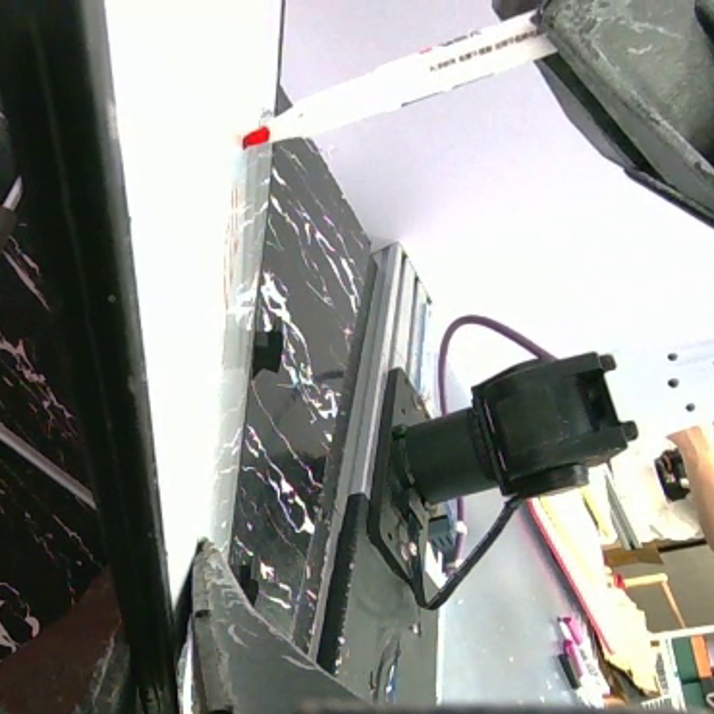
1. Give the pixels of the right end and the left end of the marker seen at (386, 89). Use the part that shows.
(552, 30) and (241, 139)
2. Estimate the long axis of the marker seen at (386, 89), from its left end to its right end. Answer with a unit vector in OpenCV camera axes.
[0.92, -0.31, 0.25]
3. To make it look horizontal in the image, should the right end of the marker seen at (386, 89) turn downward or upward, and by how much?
turn it downward by 19 degrees
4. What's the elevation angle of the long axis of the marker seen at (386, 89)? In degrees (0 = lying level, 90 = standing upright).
55 degrees
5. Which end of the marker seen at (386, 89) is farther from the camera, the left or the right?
the right end
